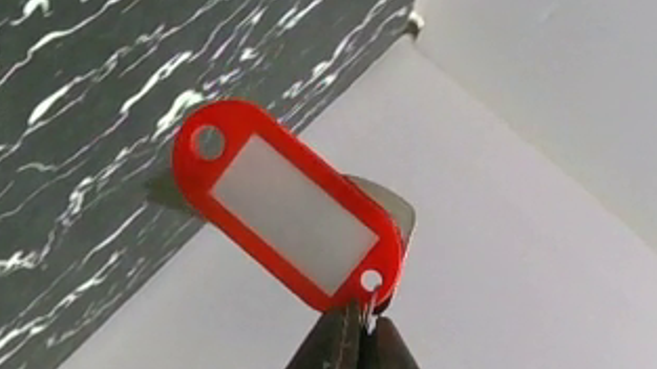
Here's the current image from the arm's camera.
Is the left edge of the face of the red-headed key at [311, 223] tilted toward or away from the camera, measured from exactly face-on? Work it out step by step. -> Normal (right, down, forward): [-0.30, 0.06, -0.95]
Result: Away.
